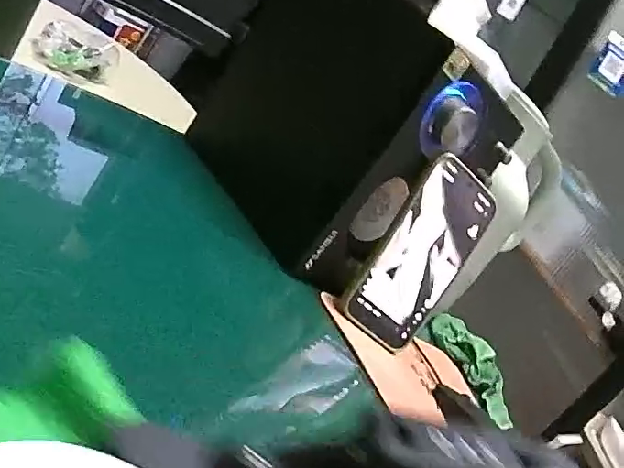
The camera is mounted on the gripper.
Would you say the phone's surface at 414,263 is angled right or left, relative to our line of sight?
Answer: Right.
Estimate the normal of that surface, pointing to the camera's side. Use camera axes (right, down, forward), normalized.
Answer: [0.39, 0.32, -0.86]
